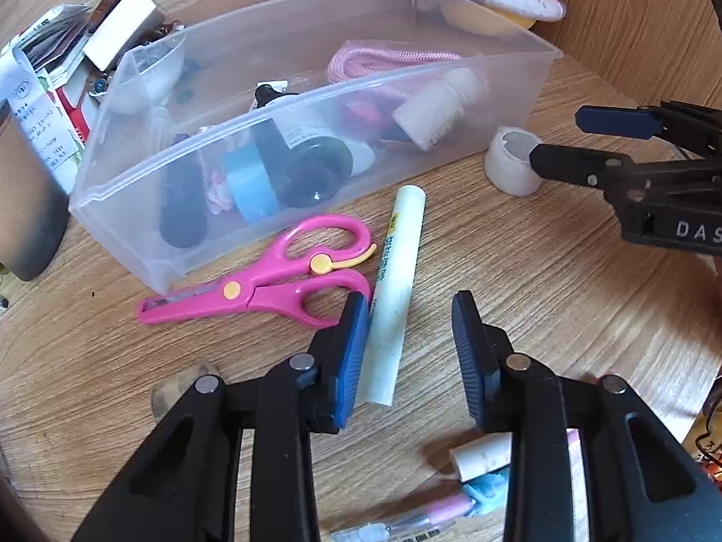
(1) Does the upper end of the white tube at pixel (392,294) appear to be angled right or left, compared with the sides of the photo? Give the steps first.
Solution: Ends: upper (412,185); lower (373,403)
Result: Right
